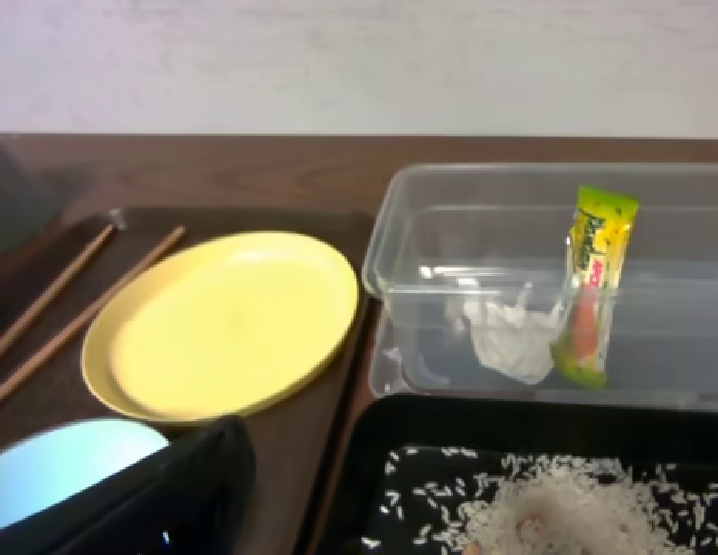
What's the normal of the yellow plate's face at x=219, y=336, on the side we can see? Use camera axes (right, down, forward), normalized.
[-0.18, -0.74, -0.65]

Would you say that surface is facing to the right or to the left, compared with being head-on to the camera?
left

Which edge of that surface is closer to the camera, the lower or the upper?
lower

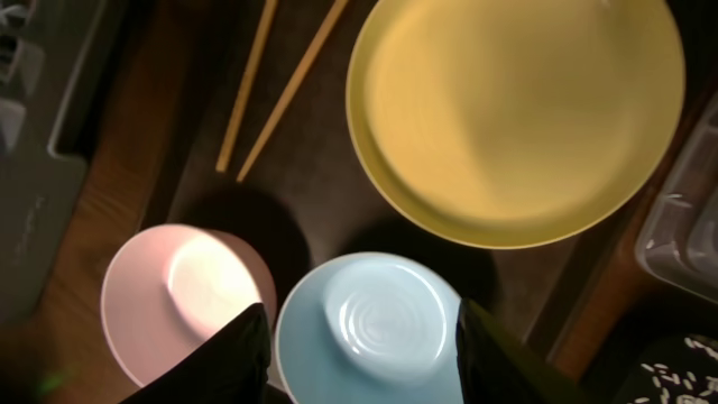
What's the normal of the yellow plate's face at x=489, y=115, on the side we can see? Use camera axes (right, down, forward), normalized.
[-0.18, 0.06, -0.98]

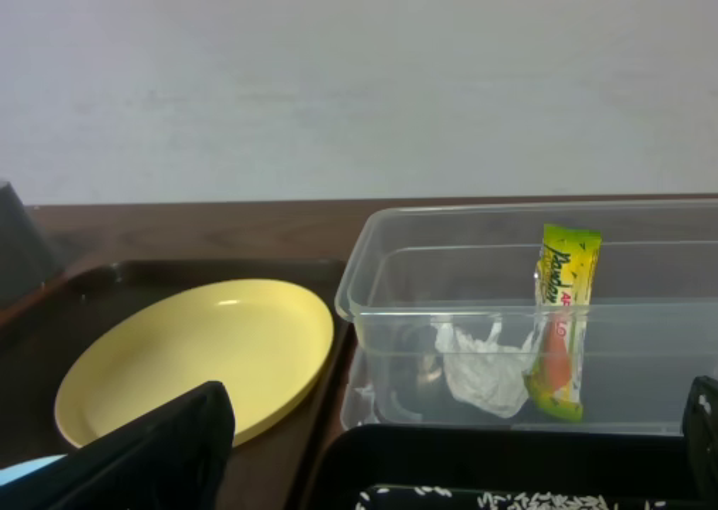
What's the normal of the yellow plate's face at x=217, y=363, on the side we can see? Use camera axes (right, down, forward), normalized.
[-0.14, -0.85, -0.50]

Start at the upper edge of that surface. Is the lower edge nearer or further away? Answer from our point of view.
nearer

